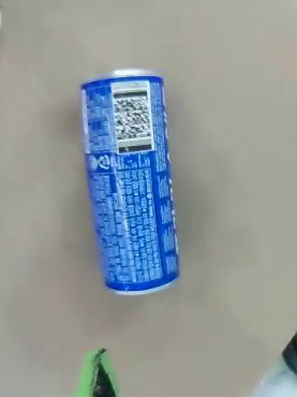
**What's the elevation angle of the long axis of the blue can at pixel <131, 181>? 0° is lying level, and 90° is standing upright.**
1 degree

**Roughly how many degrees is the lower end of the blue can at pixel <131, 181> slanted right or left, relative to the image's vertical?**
5 degrees right

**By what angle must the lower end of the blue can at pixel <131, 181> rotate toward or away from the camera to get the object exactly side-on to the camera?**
Turn it 9 degrees toward the camera

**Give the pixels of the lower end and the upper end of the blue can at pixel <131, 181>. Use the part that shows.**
<144, 293> and <123, 69>

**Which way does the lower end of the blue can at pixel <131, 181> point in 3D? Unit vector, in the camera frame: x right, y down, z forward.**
[0.10, 0.98, 0.18]

